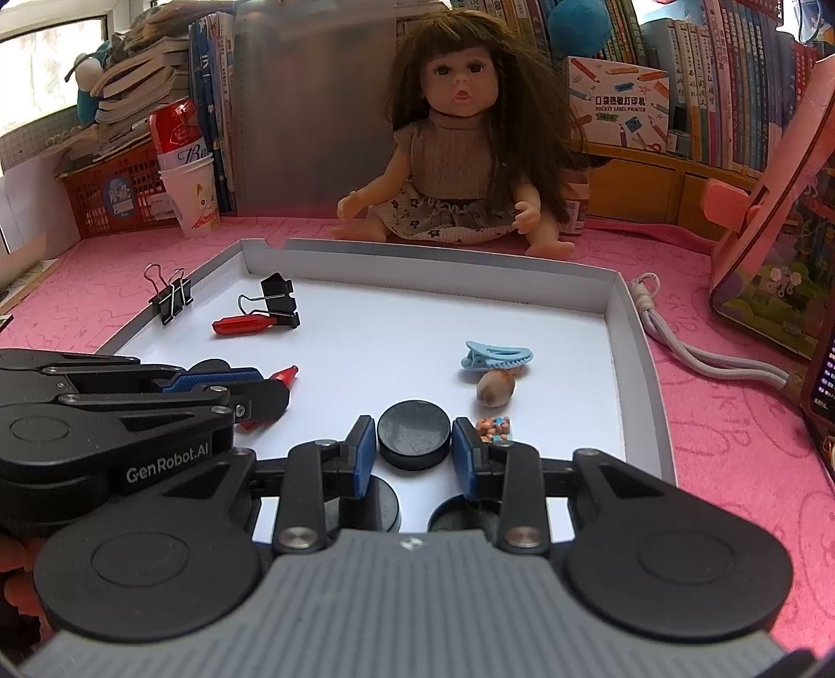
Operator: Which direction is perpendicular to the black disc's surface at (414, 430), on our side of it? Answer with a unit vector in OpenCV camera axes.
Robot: [0.01, -0.54, -0.84]
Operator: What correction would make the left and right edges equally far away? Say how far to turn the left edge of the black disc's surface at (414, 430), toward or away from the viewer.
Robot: 0°
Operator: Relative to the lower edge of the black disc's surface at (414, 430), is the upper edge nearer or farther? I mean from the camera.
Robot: Farther
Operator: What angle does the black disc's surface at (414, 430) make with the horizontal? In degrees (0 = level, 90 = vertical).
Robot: 20°
